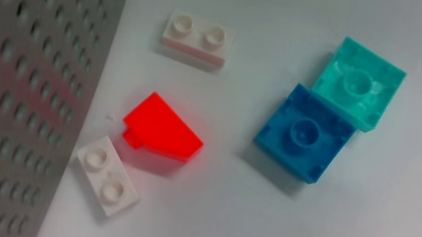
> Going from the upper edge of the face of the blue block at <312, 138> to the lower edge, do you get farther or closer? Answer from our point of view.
closer
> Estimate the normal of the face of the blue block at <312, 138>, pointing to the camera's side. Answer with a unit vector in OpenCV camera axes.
[0.02, -0.28, -0.96]
